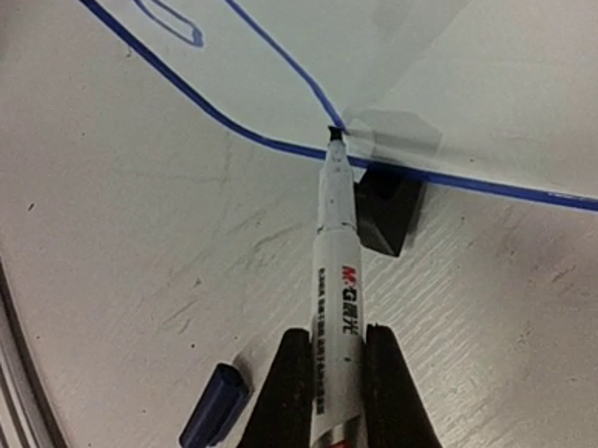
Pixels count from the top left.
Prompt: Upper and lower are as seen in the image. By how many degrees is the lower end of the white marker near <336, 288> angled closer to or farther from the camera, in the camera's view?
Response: Closer by 35 degrees

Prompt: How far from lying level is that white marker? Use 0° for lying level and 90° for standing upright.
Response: 27 degrees

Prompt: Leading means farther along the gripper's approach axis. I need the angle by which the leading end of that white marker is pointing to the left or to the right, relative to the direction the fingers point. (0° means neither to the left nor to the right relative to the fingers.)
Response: 0 degrees

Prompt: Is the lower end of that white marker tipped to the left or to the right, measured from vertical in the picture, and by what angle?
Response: 0 degrees

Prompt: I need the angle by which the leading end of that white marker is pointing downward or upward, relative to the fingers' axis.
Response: Up by 9 degrees

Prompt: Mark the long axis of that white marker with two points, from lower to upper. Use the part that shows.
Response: <336, 447> and <336, 128>

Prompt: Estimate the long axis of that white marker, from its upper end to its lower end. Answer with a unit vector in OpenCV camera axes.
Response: [-0.05, 0.78, -0.63]

